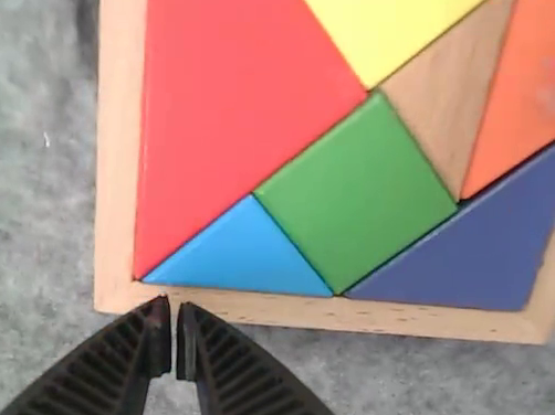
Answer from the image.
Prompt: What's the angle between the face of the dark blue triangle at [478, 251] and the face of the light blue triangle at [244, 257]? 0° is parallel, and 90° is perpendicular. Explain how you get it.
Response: Normal (right, down, forward): (0.20, 0.26, -0.94)
Other normal: (0.17, 0.27, -0.95)
Result: 2°

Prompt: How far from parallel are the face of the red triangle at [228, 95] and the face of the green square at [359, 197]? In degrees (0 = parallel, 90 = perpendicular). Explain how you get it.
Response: Normal (right, down, forward): (0.16, 0.25, -0.96)
Other normal: (0.18, 0.25, -0.95)
Result: 1°

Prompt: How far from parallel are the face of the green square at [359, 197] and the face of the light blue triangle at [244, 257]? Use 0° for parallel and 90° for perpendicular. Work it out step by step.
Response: Normal (right, down, forward): (0.18, 0.25, -0.95)
Other normal: (0.17, 0.27, -0.95)
Result: 2°

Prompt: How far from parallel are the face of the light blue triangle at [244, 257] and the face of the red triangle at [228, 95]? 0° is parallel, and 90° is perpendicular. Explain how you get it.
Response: Normal (right, down, forward): (0.17, 0.27, -0.95)
Other normal: (0.16, 0.25, -0.96)
Result: 2°

